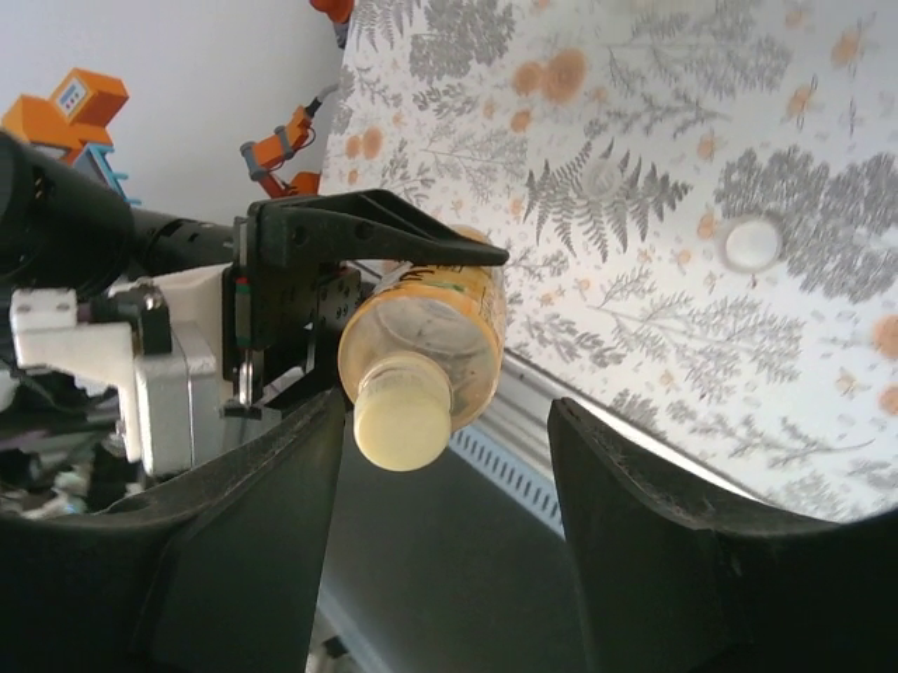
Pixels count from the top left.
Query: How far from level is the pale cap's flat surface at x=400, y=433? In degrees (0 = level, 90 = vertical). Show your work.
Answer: Normal (right, down, forward): [0.08, 0.21, -0.97]
Up: [-0.71, 0.04, -0.70]
Result: 50°
